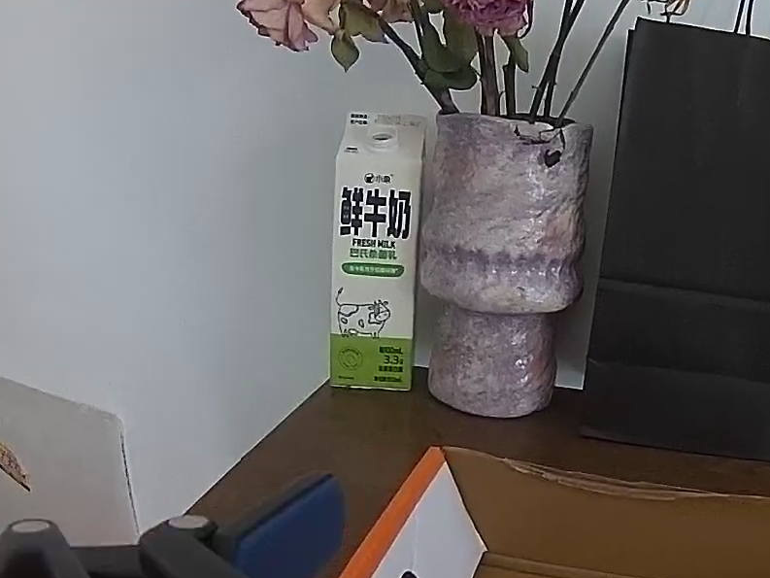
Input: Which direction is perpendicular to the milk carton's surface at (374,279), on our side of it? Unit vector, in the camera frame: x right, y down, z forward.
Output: x=-0.11, y=0.24, z=-0.96
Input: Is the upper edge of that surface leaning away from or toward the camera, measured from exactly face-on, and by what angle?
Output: 13 degrees toward the camera
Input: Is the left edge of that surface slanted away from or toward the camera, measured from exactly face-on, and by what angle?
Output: 8 degrees away from the camera
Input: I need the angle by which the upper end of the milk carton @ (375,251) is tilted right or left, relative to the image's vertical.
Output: 3 degrees right
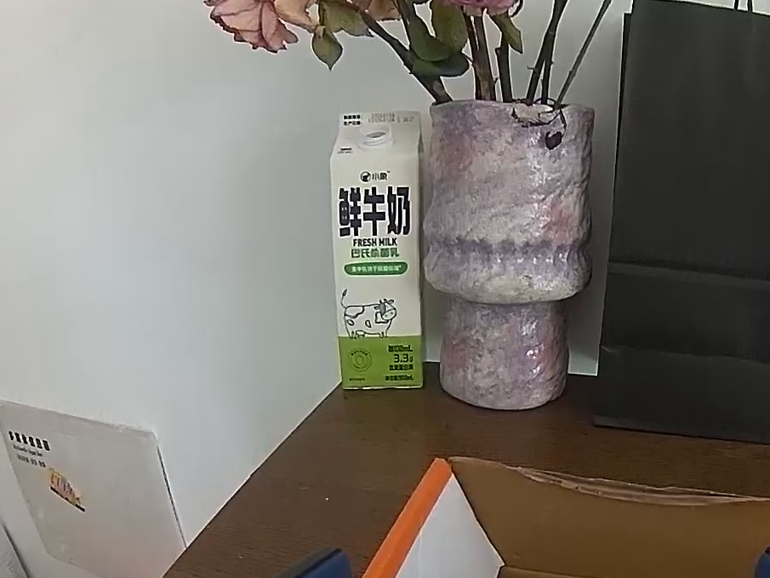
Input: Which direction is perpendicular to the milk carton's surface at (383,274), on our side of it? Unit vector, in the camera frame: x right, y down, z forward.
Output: x=-0.12, y=0.25, z=-0.96
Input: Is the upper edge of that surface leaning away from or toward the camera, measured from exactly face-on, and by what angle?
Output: 13 degrees toward the camera
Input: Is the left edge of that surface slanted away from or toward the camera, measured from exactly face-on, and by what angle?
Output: 7 degrees away from the camera
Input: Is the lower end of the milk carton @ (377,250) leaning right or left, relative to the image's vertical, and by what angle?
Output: 3 degrees right
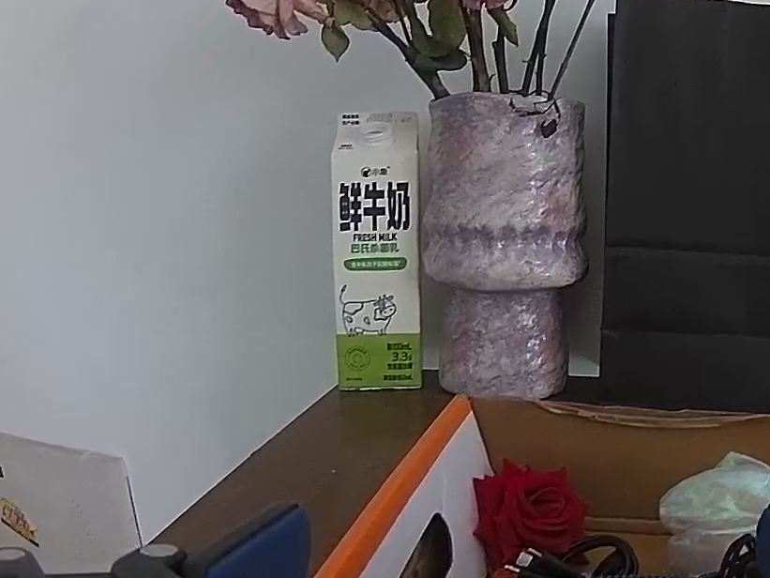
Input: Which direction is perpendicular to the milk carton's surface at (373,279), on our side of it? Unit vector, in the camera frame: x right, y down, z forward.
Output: x=-0.09, y=0.14, z=-0.99
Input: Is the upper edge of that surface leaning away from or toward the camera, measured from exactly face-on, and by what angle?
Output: 7 degrees toward the camera
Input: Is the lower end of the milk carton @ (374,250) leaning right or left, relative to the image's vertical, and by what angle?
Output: 3 degrees right
